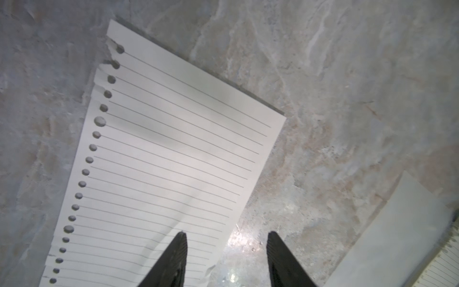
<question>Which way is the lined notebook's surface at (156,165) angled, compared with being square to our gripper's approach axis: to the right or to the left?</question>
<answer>To the right</answer>
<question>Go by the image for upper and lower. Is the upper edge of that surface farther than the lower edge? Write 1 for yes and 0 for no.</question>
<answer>0</answer>
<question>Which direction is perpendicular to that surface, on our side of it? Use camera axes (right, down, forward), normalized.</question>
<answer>[0.19, 0.25, -0.95]</answer>
